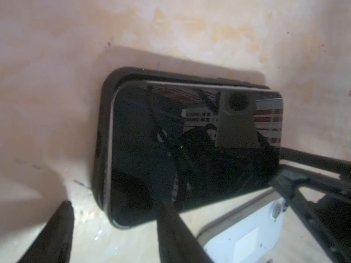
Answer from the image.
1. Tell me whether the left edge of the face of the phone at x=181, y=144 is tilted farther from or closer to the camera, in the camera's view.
closer
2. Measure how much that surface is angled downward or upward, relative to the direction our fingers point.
19° up
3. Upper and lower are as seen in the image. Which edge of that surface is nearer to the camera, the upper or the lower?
upper
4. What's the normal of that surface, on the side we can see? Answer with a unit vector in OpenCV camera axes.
x=0.65, y=0.23, z=-0.72
